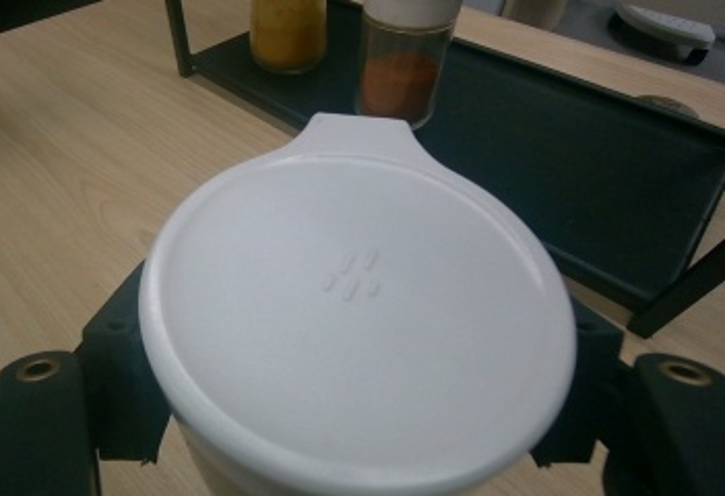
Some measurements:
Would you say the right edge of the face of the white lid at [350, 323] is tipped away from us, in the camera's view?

yes

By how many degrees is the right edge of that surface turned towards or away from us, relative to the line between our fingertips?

2° away from us

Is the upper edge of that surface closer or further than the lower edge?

further

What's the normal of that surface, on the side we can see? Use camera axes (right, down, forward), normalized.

x=0.17, y=-0.65, z=-0.74

